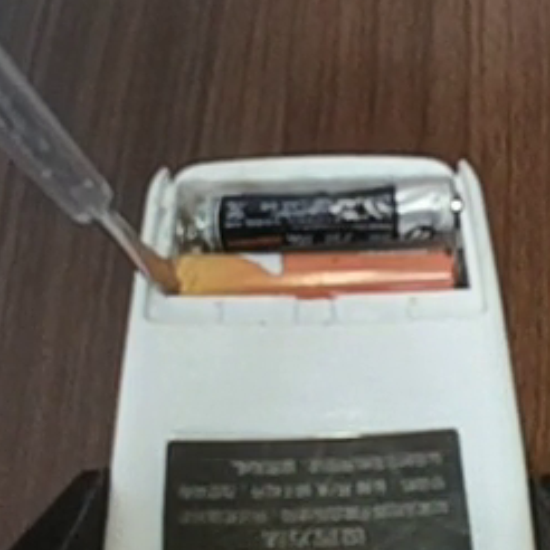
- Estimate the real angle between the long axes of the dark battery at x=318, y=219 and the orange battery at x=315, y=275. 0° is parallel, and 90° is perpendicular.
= 3°
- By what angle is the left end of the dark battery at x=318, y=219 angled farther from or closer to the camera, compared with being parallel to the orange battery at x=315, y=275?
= farther by 2°
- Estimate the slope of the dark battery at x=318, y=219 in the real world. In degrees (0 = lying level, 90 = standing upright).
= 22°
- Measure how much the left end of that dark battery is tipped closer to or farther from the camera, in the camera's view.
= farther by 3°
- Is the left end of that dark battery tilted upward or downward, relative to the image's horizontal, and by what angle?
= down by 3°
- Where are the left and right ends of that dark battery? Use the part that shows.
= x=177, y=226 and x=460, y=211
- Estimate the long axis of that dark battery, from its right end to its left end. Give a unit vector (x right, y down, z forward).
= [-0.99, 0.04, 0.11]
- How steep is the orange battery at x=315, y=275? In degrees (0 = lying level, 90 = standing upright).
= 24°
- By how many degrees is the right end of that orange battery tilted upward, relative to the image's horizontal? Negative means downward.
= 2
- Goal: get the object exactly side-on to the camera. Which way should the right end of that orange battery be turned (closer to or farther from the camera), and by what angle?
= turn it farther from the camera by 1°
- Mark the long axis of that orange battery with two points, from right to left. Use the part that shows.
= x=455, y=269 and x=175, y=278
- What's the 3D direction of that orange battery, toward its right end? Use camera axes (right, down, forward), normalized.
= [1.00, -0.03, -0.07]
